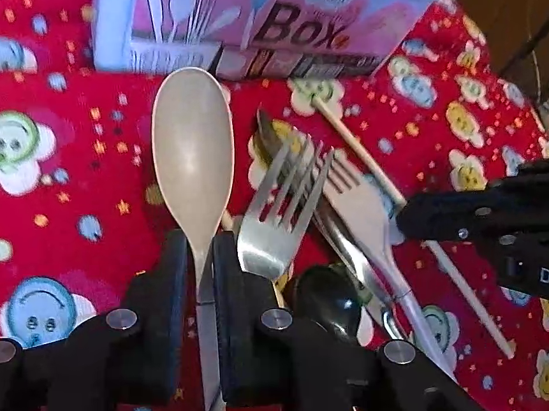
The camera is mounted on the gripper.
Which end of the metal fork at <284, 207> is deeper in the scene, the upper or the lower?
the upper end
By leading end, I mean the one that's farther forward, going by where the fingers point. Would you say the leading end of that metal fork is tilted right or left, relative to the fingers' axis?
right
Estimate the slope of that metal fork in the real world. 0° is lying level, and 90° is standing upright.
1 degree
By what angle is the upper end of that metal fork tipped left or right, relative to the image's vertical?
24 degrees right
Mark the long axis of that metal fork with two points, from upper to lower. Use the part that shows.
<313, 139> and <253, 273>
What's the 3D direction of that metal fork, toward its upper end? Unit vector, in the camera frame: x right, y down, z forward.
x=0.35, y=-0.77, z=0.53
